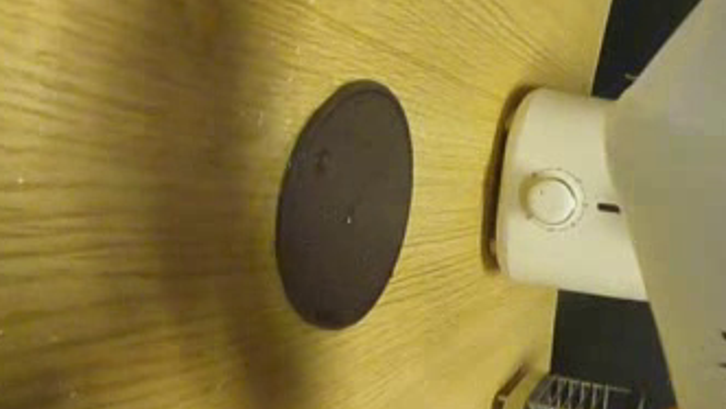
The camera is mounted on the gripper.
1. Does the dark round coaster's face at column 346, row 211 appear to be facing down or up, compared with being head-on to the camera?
Down
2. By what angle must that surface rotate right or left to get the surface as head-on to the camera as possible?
Turn it 59 degrees left
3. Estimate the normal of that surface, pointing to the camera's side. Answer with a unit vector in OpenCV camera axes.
(0.85, 0.20, -0.48)
